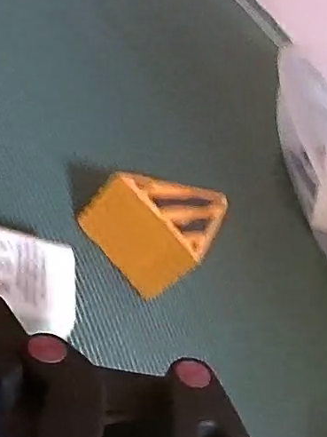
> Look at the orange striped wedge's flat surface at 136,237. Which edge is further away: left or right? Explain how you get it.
Normal (right, down, forward): (-0.36, 0.48, -0.80)
Result: Left.
